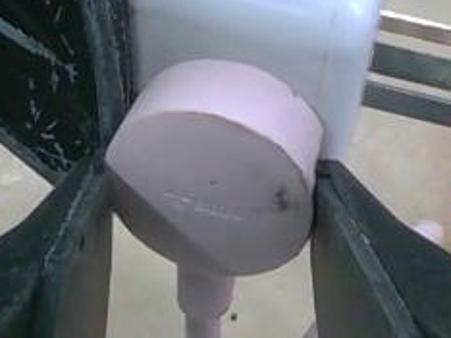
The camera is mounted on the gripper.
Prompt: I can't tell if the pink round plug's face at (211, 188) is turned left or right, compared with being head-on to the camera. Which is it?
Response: Left.

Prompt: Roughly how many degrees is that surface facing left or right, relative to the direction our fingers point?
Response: Left by 12 degrees.

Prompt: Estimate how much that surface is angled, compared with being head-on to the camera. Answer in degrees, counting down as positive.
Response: 41

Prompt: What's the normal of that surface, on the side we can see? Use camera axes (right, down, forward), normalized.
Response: [-0.20, 0.63, -0.75]

